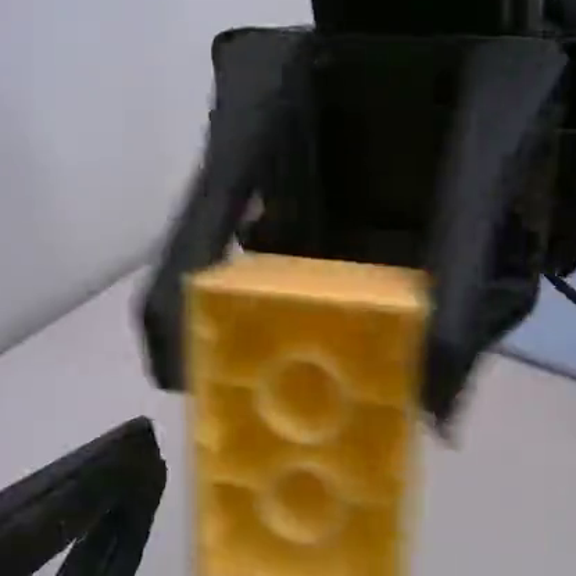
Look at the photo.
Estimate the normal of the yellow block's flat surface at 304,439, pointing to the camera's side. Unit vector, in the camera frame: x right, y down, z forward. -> (-0.28, 0.18, -0.94)
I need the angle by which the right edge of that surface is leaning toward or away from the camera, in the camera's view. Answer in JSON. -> {"direction": "toward", "degrees": 15}
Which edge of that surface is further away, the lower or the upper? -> lower
